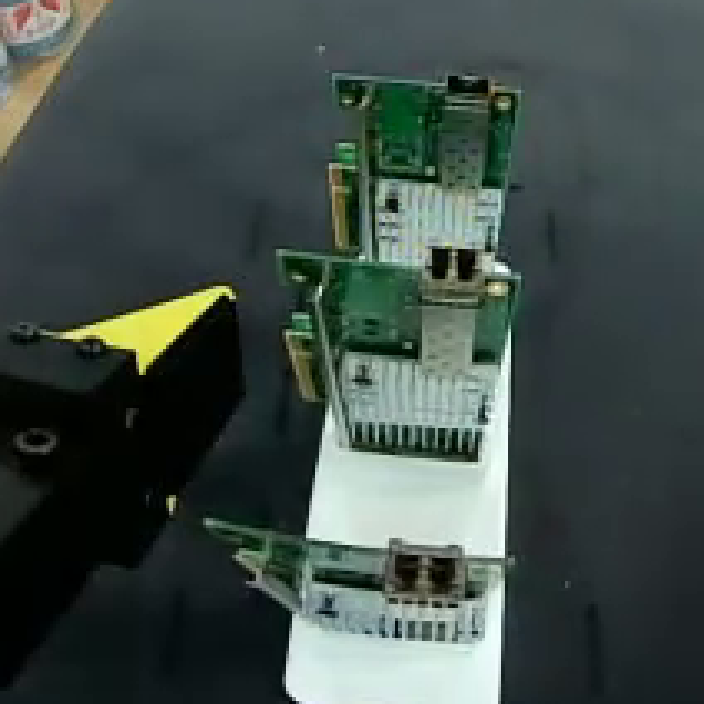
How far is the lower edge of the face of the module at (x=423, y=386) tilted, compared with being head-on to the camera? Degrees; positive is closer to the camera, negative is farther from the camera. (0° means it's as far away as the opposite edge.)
-60
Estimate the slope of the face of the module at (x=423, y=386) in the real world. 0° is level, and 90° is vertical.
86°
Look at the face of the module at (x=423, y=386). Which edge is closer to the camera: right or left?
The right edge
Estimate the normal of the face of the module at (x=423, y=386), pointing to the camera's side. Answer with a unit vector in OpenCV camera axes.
x=-0.14, y=0.84, z=-0.53
